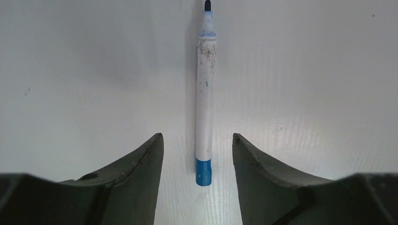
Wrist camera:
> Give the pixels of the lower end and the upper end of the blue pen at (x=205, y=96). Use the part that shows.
(x=201, y=186) and (x=208, y=0)
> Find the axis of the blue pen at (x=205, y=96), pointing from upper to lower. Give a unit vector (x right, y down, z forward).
(-0.02, 0.91, 0.41)
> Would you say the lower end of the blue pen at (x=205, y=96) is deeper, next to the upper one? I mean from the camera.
Yes
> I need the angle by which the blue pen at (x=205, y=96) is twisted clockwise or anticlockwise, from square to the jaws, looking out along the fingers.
2 degrees clockwise
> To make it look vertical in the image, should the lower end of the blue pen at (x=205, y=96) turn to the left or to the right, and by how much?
Turn it 2 degrees to the right
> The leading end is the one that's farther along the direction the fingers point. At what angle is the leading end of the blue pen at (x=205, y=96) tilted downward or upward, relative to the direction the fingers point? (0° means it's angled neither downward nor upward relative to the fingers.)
64 degrees upward
